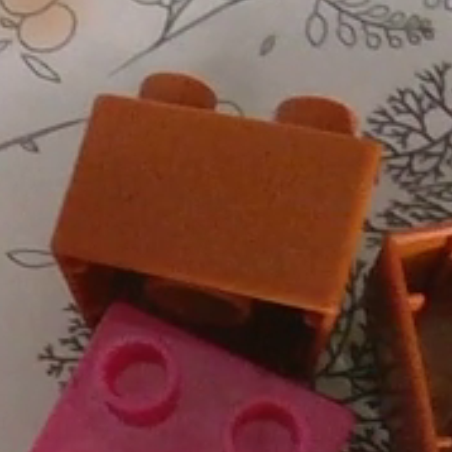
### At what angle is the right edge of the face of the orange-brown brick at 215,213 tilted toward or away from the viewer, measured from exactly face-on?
toward the viewer by 2°

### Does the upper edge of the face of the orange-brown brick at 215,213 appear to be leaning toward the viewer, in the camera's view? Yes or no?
no

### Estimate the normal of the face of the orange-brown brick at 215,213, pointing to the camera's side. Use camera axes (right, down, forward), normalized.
[-0.02, -0.35, -0.93]

